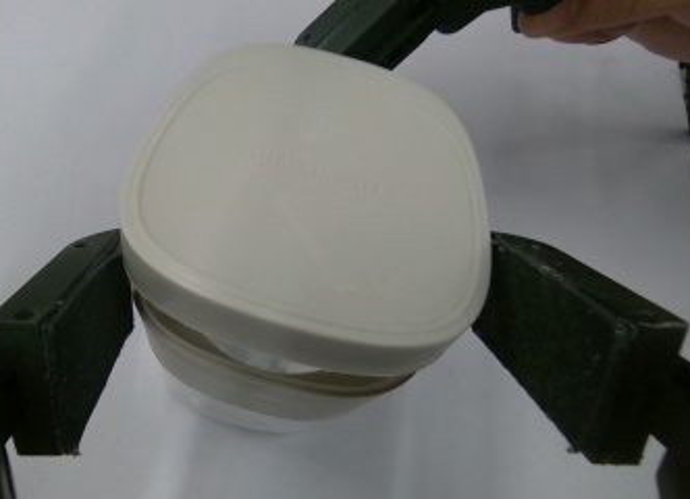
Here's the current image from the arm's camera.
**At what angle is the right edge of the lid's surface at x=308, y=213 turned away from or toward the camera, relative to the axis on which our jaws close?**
6 deg away from the camera

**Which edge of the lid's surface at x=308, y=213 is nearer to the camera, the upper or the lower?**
The lower edge

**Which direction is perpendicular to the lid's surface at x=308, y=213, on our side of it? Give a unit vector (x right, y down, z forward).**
x=0.28, y=-0.47, z=-0.84

